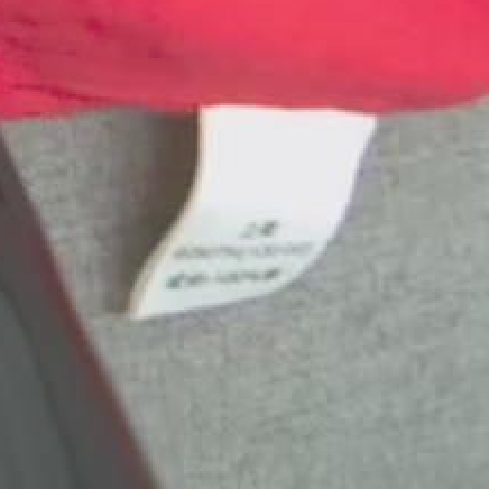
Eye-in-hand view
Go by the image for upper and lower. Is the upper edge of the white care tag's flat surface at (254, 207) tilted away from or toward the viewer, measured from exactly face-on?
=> Toward
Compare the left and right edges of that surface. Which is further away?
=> Right
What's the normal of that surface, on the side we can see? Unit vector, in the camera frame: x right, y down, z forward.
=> x=0.55, y=0.56, z=-0.63
